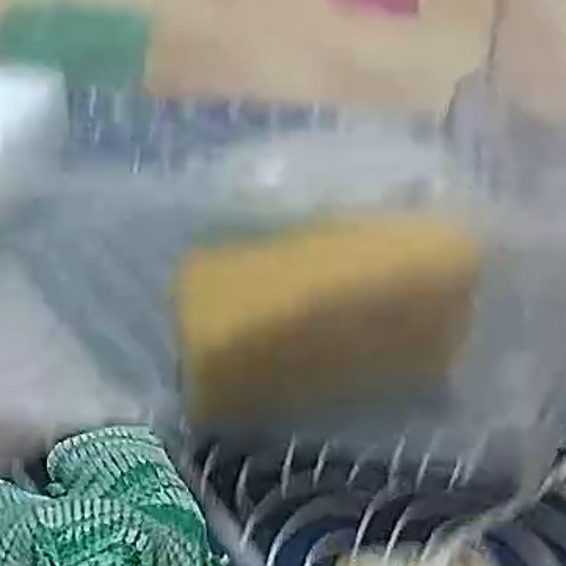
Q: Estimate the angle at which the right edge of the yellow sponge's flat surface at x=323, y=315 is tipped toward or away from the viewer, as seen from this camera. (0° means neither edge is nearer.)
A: Toward the viewer by 8°.
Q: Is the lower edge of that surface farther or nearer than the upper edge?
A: Farther.
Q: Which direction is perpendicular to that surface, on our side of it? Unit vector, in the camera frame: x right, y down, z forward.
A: x=-0.12, y=0.69, z=-0.71
